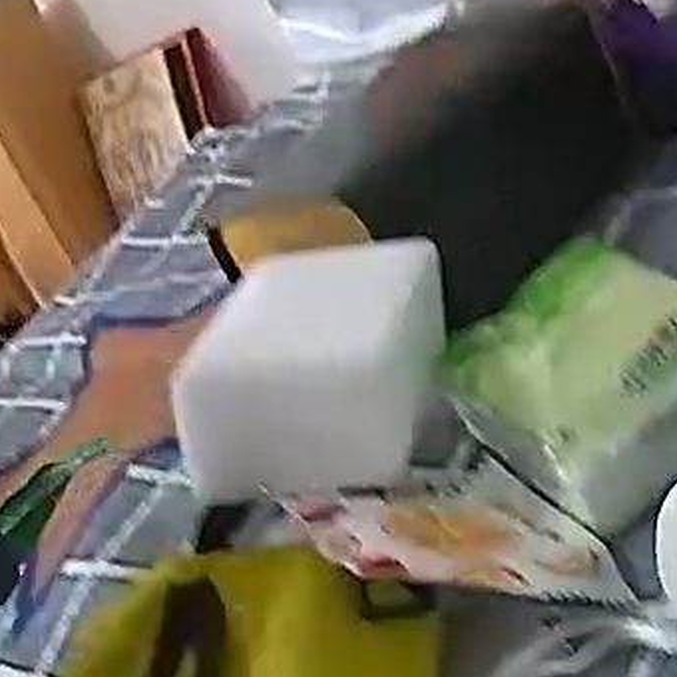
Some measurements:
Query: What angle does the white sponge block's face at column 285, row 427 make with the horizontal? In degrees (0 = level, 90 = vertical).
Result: 68°.
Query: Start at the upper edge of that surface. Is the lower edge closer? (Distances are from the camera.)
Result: No.
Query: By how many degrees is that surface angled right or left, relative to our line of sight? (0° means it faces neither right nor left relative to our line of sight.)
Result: 20° left.
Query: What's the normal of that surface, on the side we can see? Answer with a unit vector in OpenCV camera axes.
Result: x=-0.30, y=0.18, z=-0.94
